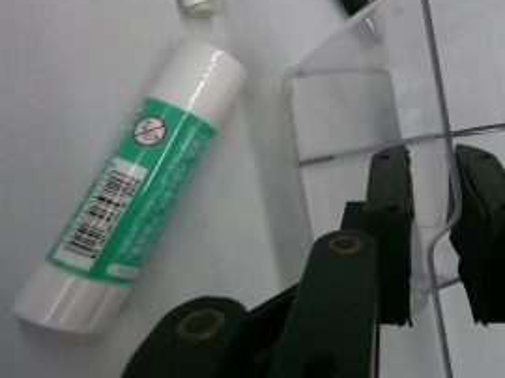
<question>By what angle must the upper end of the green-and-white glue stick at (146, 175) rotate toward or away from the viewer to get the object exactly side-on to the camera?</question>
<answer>turn it toward the viewer by 3 deg</answer>
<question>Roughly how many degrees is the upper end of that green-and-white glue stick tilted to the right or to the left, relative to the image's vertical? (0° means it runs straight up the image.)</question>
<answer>to the right by 30 deg</answer>
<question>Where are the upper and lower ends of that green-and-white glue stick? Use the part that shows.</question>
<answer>(220, 49) and (55, 329)</answer>
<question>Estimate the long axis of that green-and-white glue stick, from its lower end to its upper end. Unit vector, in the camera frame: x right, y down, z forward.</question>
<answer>[0.41, -0.90, 0.10]</answer>
